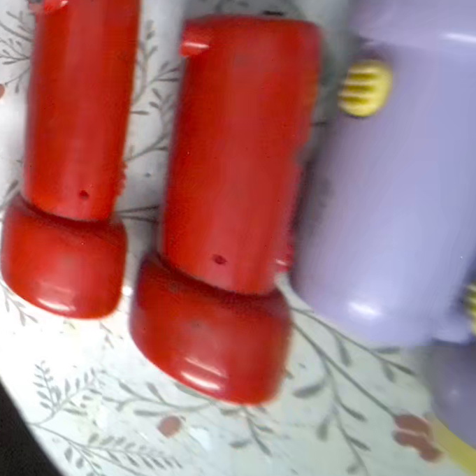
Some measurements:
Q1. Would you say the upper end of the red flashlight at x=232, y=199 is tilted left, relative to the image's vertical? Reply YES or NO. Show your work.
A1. Ends: upper x=258, y=16; lower x=204, y=393
Result: NO

